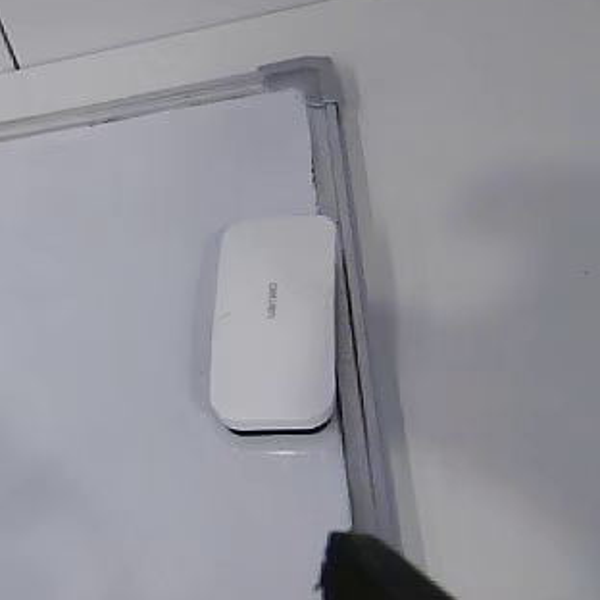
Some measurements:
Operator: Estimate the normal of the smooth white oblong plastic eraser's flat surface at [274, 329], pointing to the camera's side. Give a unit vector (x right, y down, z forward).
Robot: [-0.07, -0.59, -0.81]
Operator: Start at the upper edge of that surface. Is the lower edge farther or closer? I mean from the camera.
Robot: Closer.
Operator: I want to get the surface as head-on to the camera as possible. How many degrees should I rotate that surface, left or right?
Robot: Turn it 6 degrees right.
